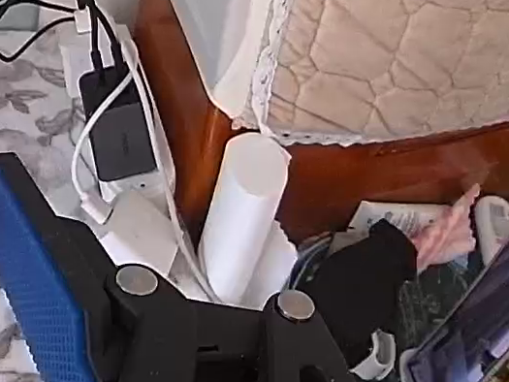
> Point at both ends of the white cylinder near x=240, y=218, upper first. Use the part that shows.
x=258, y=133 and x=216, y=300
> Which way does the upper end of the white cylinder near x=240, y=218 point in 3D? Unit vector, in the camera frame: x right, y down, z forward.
(0.18, -0.92, -0.35)
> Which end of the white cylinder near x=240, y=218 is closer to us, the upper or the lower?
upper
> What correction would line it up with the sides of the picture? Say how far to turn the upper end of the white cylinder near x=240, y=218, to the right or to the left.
turn it 14° left
